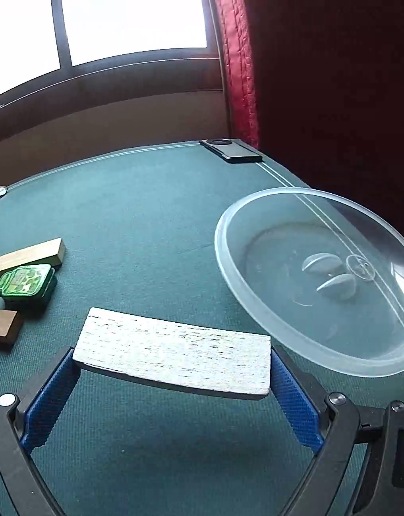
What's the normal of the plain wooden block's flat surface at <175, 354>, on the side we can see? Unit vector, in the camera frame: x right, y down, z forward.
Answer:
[0.08, -0.69, -0.72]
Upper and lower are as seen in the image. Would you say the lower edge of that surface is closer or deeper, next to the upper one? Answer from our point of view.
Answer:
Closer.
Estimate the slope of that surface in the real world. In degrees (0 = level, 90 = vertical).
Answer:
6 degrees.
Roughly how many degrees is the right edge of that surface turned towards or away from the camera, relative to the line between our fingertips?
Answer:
1 degree towards the camera.
